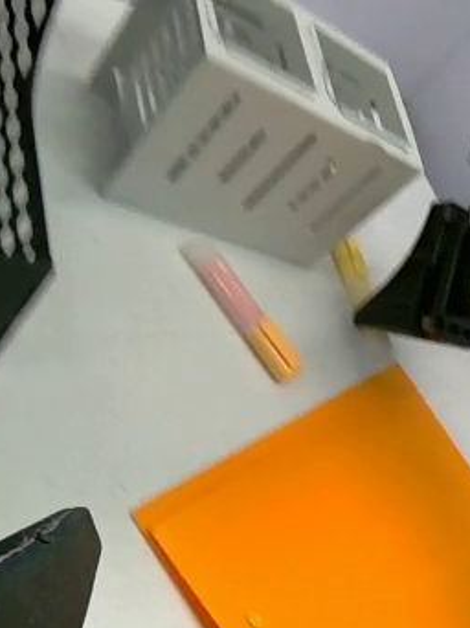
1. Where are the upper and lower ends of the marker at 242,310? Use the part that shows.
189,239 and 294,377
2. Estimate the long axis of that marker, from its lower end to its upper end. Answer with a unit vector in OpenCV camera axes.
(-0.59, -0.78, 0.22)
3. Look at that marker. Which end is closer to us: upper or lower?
lower
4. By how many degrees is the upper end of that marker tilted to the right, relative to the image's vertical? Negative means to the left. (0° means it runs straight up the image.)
-37
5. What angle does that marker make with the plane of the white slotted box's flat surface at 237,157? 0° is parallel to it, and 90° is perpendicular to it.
58 degrees
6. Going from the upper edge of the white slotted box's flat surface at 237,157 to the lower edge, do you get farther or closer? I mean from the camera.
farther
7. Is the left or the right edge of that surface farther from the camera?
right
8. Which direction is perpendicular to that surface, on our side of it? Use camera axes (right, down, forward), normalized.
(0.17, 0.81, -0.56)
